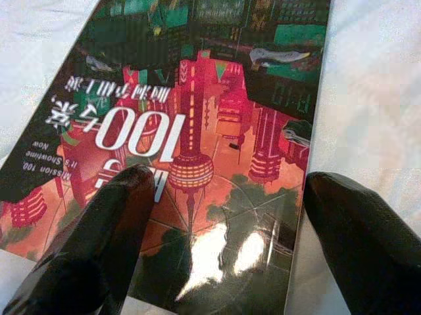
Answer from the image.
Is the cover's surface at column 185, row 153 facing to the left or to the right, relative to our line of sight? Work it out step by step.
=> Normal (right, down, forward): [-0.16, -0.38, -0.91]
Result: left
